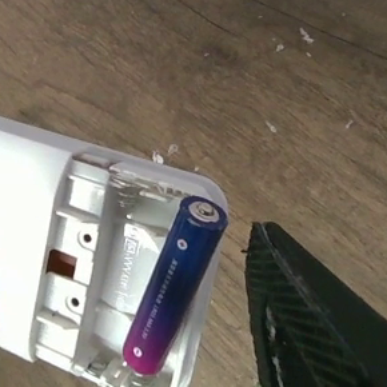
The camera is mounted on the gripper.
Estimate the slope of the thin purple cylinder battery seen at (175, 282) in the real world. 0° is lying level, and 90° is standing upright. 22 deg
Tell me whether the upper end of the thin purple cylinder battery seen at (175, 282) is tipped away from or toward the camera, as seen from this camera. toward
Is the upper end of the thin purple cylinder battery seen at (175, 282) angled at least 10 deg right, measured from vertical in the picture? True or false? true
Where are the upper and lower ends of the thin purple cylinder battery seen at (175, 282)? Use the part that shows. (210, 201) and (135, 371)
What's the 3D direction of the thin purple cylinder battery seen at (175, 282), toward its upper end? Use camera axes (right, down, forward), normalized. x=0.38, y=-0.85, z=-0.36
